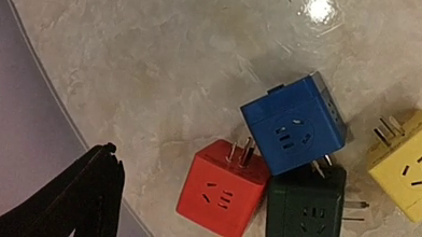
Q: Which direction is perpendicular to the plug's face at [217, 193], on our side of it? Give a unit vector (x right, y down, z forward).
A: (-0.41, 0.15, -0.90)
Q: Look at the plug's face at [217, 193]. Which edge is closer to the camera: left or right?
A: right
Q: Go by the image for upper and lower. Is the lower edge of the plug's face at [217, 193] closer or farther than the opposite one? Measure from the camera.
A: farther
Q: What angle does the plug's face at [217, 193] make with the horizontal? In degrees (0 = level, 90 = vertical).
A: 2°
